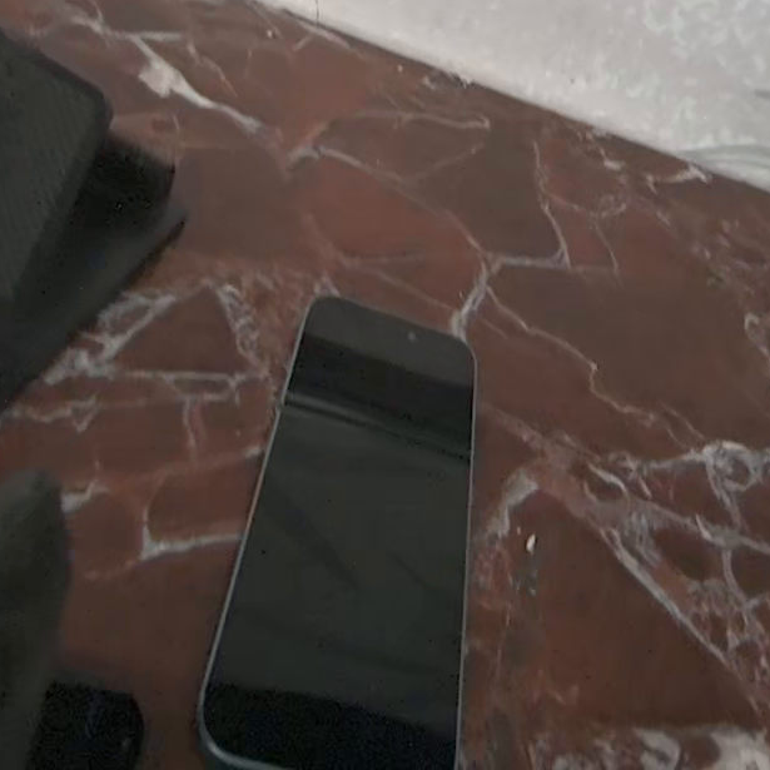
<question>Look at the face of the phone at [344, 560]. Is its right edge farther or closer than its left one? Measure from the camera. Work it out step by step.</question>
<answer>Normal (right, down, forward): (0.31, -0.57, -0.76)
Result: Farther</answer>
